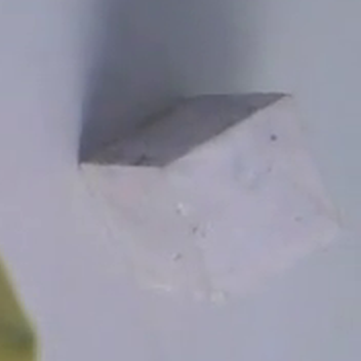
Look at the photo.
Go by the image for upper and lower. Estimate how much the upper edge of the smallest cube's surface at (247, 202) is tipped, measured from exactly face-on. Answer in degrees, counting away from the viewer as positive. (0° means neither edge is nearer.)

-6

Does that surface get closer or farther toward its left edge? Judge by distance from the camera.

Closer

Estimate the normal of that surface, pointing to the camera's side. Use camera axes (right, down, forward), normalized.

(0.57, 0.06, -0.82)

